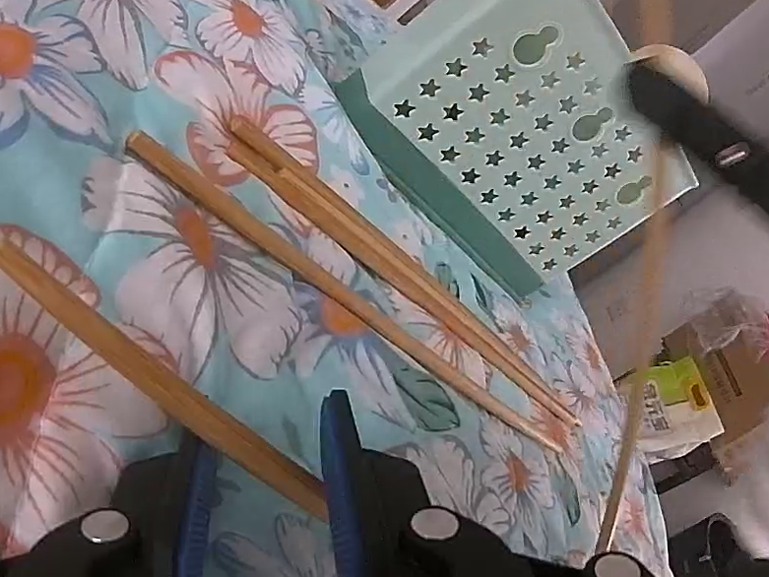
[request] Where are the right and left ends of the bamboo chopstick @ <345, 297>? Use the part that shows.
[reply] <560, 456> and <127, 139>
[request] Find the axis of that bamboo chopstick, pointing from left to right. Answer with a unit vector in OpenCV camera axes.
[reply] (0.62, 0.49, 0.61)
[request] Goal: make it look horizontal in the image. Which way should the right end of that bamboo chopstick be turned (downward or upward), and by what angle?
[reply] Turn it 36 degrees upward
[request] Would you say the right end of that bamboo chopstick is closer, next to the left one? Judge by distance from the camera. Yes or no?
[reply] No
